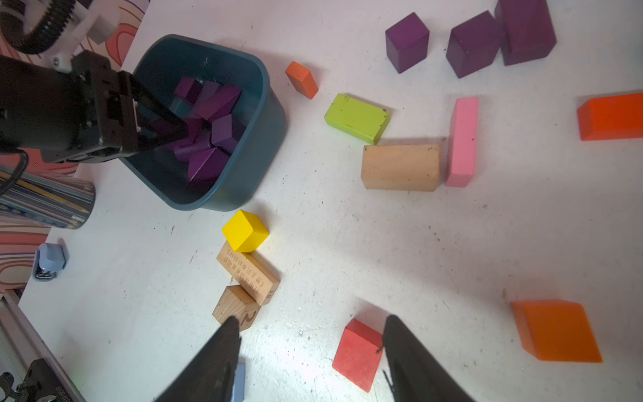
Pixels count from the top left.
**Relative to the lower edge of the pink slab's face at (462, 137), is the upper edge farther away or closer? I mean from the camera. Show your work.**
Normal (right, down, forward): x=-0.33, y=-0.24, z=-0.91
Result: farther away

